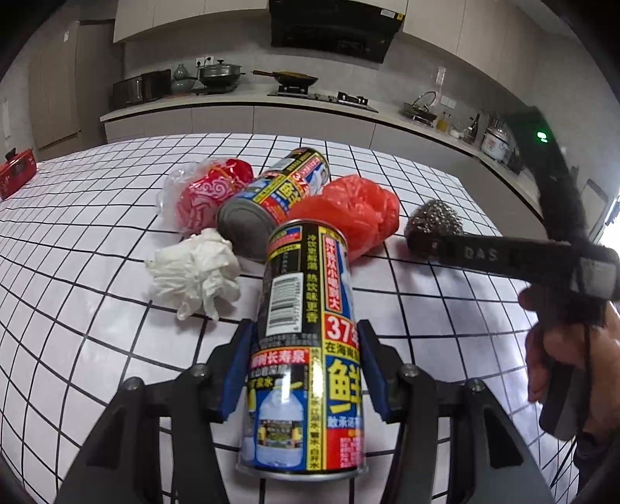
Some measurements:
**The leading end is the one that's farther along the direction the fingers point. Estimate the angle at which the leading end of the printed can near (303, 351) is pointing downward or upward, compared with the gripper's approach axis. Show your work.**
Ends: upper (306, 219); lower (299, 480)
Axis, lower to upper (right, down, forward): x=0.01, y=-0.73, z=0.68
Fingers: x=-0.04, y=-0.21, z=0.98
Result: 35° upward

